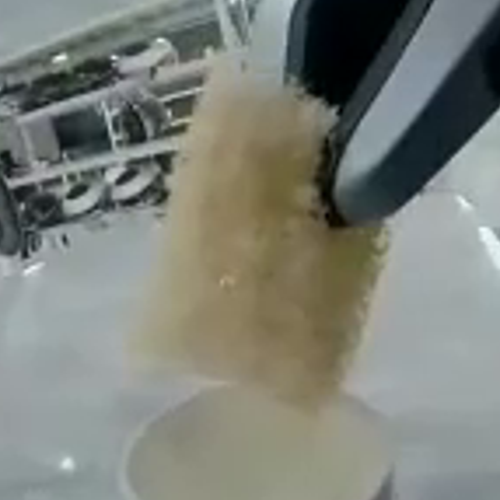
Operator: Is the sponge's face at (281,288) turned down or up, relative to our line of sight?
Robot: down
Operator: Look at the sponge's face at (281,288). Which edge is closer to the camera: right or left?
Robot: left
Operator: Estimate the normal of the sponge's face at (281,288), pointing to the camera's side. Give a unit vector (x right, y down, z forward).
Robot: x=0.45, y=0.19, z=-0.87
